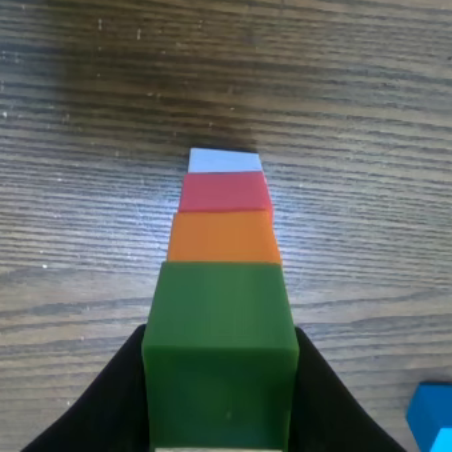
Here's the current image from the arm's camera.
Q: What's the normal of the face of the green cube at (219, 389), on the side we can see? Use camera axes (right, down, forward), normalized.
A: [-0.01, 0.23, -0.97]
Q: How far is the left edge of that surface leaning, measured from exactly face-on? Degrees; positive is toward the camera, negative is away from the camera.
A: -2
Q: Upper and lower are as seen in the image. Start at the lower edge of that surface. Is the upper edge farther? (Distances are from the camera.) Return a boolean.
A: false
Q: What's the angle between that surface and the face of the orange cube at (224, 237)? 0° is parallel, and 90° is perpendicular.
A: 69°
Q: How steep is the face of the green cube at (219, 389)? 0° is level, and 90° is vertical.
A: 15°
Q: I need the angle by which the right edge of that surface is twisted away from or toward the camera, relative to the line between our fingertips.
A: toward by 1°
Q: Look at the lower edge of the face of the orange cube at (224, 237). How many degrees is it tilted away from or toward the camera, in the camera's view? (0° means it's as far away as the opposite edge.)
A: toward by 55°
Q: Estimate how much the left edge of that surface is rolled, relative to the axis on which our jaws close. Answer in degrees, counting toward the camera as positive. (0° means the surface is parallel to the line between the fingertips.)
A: -1
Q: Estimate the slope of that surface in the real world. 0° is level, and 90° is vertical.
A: 83°
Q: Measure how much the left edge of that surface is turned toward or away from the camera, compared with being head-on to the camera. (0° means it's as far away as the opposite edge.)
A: toward by 1°
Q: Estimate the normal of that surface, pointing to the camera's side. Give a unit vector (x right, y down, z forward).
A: [0.01, -0.83, -0.56]
